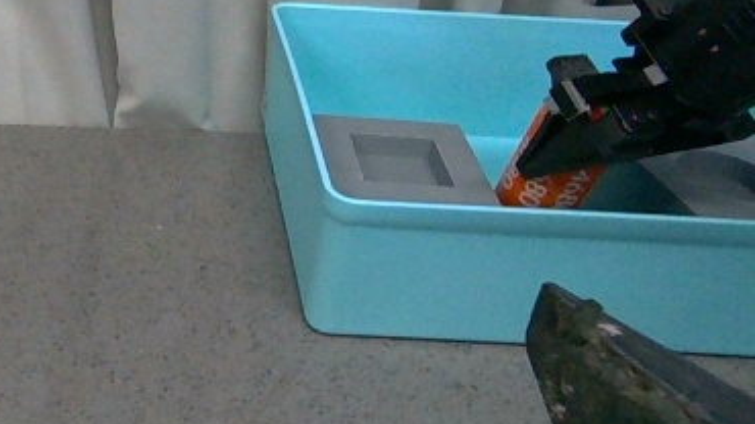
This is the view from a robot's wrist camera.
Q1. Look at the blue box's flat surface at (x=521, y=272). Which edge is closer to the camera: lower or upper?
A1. upper

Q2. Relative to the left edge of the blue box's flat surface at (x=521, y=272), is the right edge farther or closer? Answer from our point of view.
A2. farther

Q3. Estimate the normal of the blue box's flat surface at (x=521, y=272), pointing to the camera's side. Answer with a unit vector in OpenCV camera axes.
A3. x=0.18, y=0.70, z=-0.69

